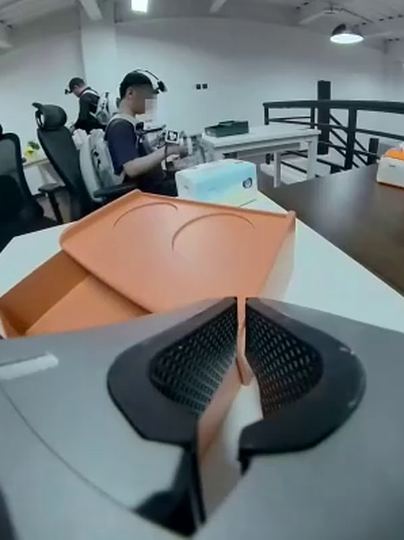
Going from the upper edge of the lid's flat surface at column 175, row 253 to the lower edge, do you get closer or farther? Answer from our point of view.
Closer

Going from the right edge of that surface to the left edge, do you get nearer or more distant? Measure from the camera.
More distant

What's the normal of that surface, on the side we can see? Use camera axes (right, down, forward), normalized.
x=-0.20, y=-0.67, z=-0.71

